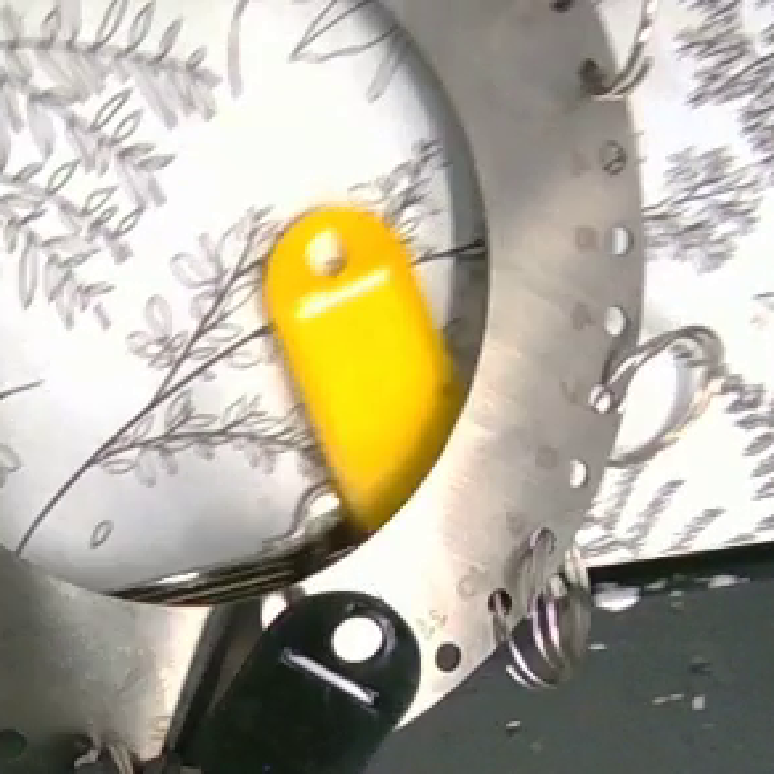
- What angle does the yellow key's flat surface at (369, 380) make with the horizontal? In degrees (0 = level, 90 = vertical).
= 1°
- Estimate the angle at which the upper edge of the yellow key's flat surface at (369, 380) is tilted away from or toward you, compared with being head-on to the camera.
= 2° toward
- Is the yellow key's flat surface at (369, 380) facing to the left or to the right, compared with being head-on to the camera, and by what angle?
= 23° right
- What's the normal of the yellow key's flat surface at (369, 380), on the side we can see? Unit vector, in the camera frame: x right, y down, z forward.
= x=0.40, y=0.04, z=-0.92
